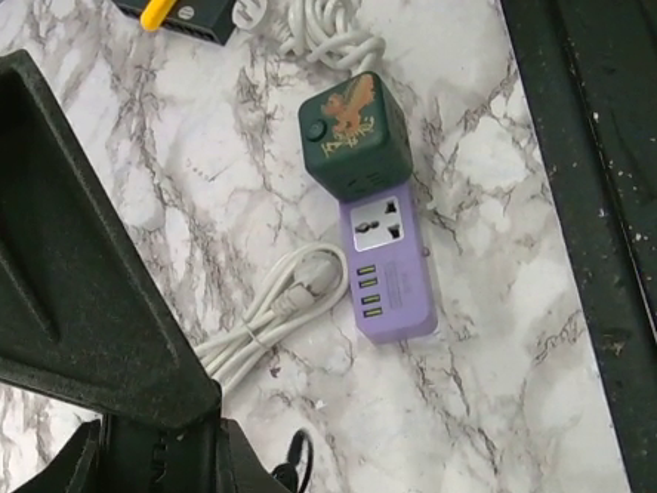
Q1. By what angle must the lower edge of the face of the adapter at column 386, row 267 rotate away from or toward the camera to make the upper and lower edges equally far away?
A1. Turn it 20° away from the camera

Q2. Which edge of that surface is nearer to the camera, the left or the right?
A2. The right edge

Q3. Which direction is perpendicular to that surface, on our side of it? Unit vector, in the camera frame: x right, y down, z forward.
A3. [-0.31, -0.35, -0.88]

